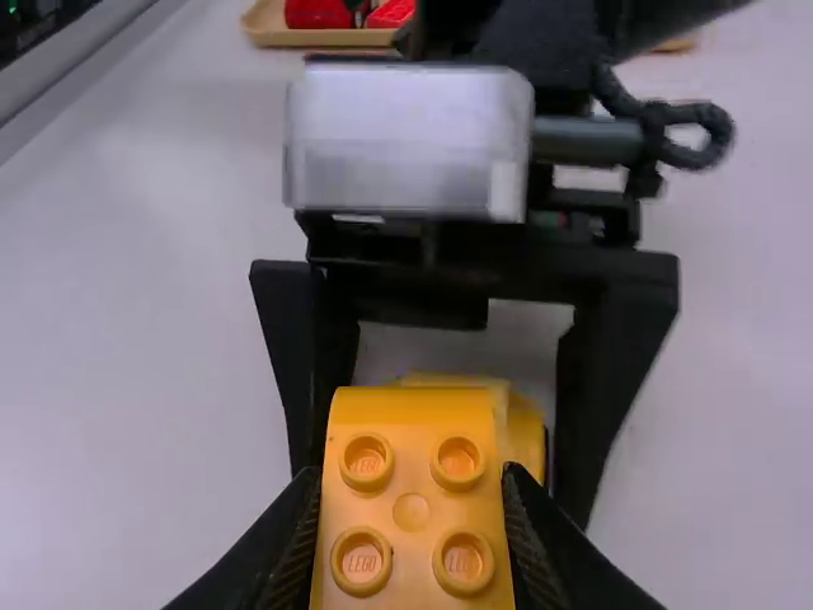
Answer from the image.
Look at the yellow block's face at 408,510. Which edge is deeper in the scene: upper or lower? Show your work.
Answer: Normal (right, down, forward): x=0.02, y=-0.62, z=-0.78
Result: upper
